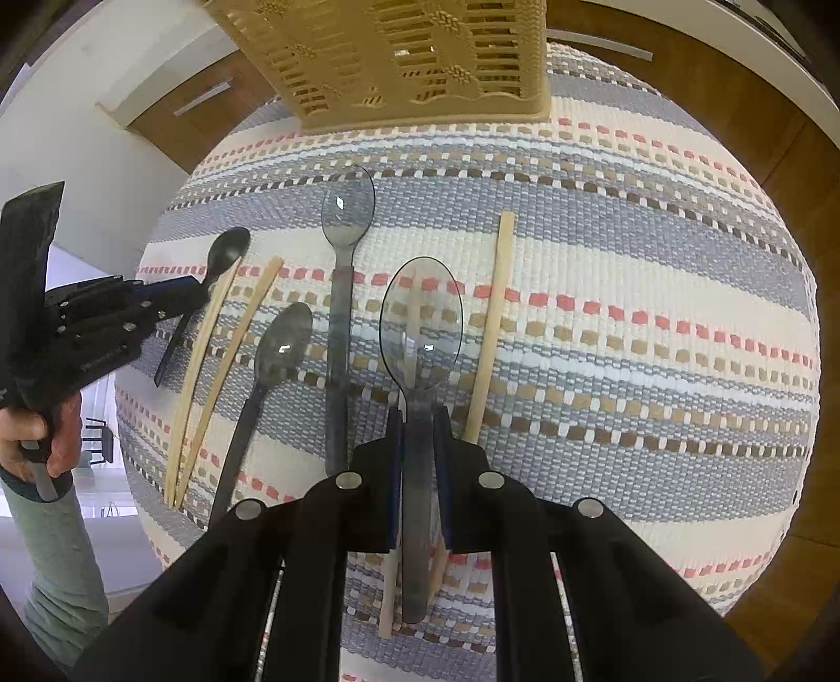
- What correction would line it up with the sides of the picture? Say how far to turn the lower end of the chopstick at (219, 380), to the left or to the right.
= Turn it right by 22 deg.
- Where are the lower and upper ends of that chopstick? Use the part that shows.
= (178, 509) and (279, 257)
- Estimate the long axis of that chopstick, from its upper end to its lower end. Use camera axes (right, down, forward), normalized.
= x=-0.48, y=0.88, z=-0.05
